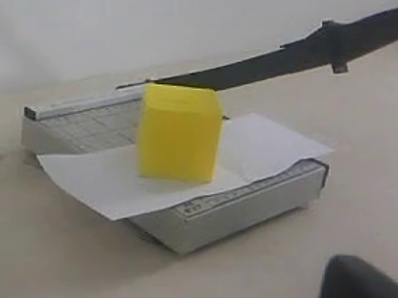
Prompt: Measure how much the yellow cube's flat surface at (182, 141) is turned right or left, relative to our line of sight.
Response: 6 degrees right

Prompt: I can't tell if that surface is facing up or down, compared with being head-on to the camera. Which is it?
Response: down

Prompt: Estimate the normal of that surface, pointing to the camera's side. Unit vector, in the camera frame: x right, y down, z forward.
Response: [0.11, 0.43, -0.89]

